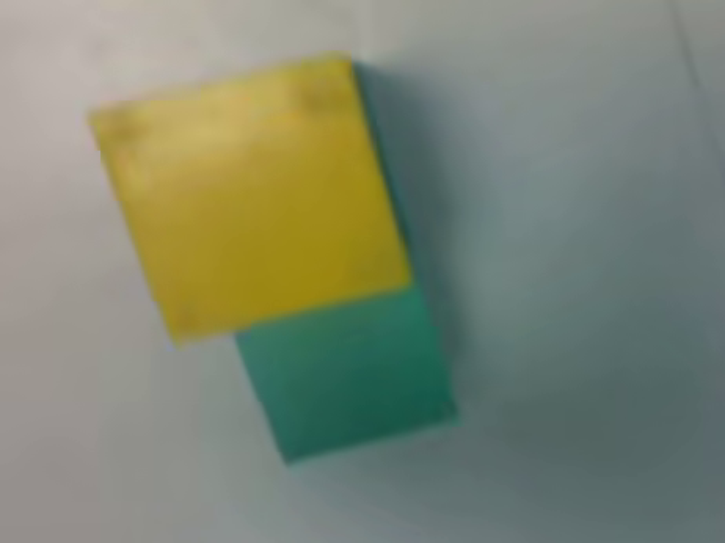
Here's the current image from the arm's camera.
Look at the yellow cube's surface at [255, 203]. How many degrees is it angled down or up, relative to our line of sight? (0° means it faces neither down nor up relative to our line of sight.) 4° down
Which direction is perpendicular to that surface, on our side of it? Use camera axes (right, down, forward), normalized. [0.04, 0.14, -0.99]
